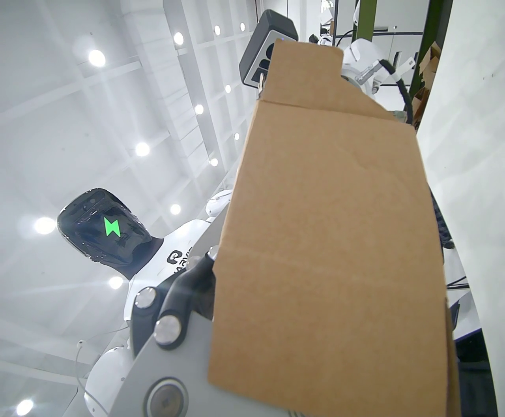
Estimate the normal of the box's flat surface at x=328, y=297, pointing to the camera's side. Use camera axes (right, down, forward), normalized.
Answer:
(-0.04, -0.36, -0.93)
